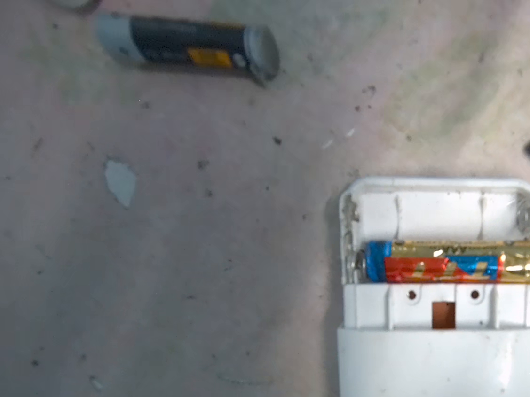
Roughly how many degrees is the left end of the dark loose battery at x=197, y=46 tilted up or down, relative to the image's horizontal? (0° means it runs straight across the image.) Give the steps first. Ends: left x=95, y=34; right x=279, y=55
Result: 6° up
